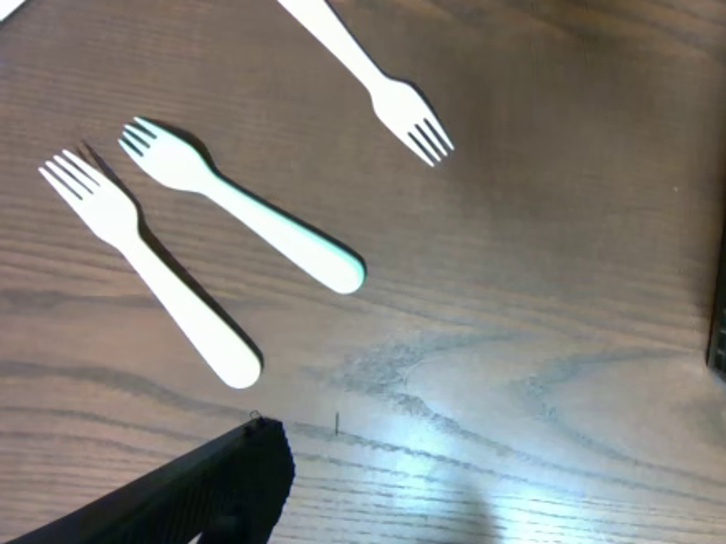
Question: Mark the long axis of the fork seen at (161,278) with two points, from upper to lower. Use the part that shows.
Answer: (56,154) and (251,384)

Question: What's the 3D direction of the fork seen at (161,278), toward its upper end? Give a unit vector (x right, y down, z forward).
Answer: [-0.62, -0.78, 0.13]

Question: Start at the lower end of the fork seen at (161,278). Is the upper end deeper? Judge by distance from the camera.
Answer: yes

